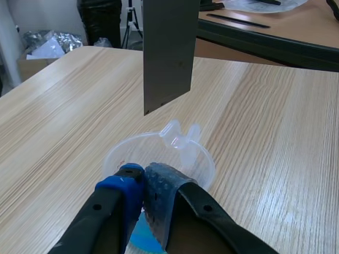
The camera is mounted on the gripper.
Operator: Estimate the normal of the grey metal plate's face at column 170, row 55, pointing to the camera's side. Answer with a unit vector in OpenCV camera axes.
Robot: x=0.62, y=0.45, z=-0.64
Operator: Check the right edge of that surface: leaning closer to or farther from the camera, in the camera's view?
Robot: Farther.
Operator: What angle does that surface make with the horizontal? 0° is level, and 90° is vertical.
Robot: 90 degrees.
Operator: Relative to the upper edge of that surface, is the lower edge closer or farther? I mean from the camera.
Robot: Farther.
